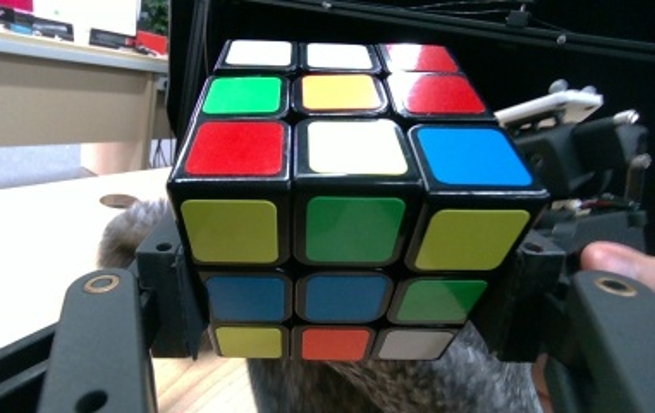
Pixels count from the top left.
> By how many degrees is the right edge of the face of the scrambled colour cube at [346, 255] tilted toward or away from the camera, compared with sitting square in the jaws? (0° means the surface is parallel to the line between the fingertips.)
2° toward the camera
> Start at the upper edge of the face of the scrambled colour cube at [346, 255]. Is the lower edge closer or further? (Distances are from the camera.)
Further
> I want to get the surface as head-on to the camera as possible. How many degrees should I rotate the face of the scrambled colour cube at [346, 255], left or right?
Turn it 7° left
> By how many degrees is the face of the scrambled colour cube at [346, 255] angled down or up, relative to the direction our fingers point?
23° down
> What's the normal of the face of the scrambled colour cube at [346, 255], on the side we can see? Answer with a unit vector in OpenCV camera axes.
(0.05, 0.64, -0.76)
